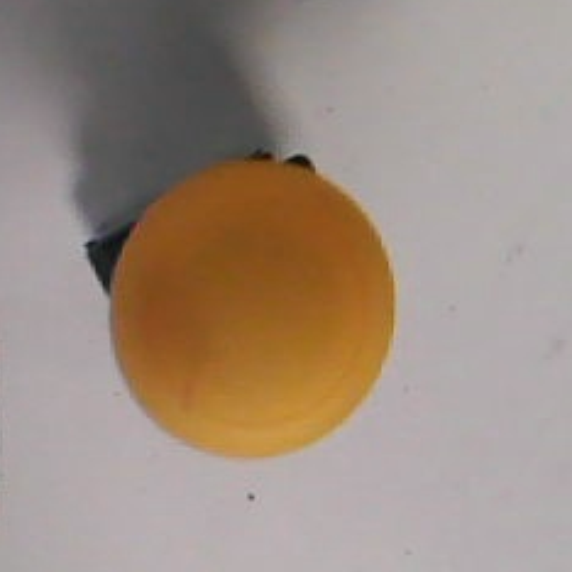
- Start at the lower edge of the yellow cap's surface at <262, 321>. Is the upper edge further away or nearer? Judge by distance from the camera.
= nearer
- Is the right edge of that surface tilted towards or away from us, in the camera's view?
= away from us
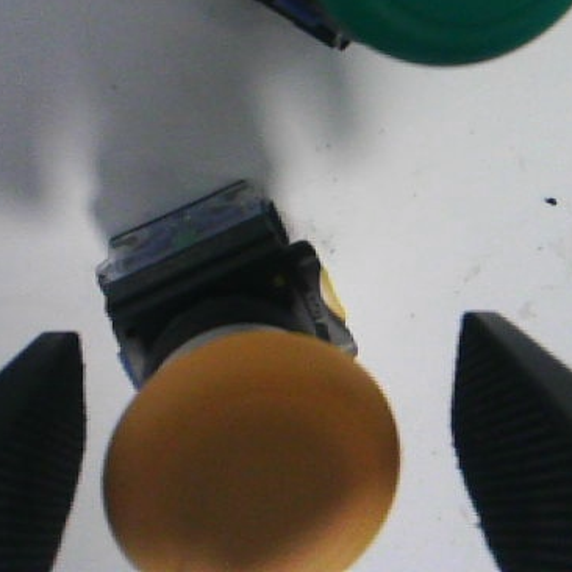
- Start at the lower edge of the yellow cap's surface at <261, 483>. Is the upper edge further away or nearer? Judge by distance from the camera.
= nearer
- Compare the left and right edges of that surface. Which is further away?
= the right edge
